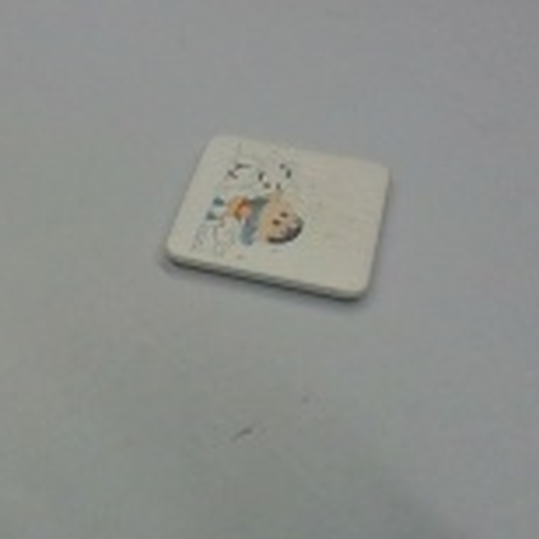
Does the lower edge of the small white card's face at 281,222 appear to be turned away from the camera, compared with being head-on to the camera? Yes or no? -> No.
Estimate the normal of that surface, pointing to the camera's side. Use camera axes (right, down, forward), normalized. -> [0.12, -0.68, -0.72]
